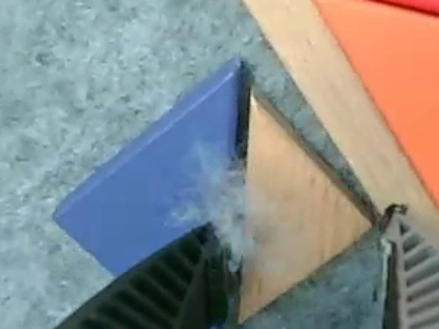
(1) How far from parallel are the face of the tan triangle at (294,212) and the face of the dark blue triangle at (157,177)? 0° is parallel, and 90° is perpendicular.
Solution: 1 degree.
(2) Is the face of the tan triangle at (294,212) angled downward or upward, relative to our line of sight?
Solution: Downward.
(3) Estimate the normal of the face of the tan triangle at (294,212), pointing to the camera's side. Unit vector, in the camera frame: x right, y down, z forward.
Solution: (-0.08, 0.47, -0.88)
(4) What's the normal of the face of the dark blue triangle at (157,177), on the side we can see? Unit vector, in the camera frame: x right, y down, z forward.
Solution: (-0.09, 0.46, -0.88)
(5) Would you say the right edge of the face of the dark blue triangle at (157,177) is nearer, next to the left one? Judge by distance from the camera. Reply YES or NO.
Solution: YES
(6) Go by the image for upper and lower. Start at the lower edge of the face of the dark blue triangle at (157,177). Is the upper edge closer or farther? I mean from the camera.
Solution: Closer.
